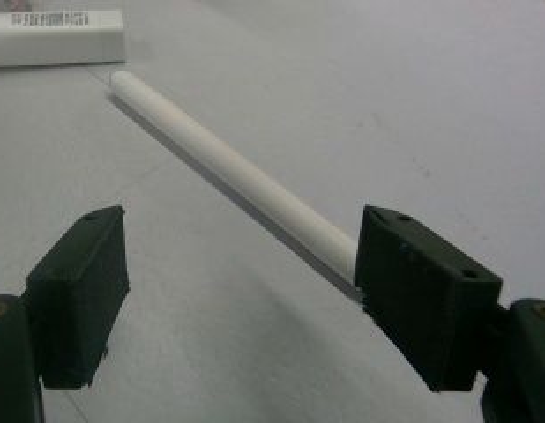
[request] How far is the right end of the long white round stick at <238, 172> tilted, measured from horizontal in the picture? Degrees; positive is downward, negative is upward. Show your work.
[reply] Ends: right <362, 270>; left <113, 74>
Result: 38
